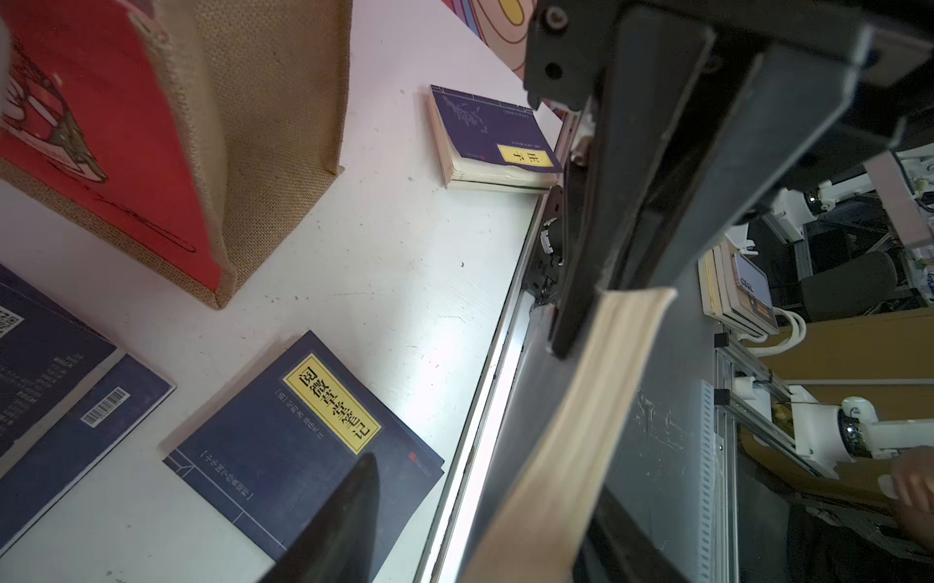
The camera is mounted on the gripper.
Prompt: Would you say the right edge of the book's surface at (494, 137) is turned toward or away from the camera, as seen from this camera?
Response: away from the camera

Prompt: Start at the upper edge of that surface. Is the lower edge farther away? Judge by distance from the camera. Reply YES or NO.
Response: NO

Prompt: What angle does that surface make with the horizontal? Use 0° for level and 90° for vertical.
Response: 12 degrees

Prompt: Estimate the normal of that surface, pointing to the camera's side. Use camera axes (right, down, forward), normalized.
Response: (0.43, -0.45, -0.78)

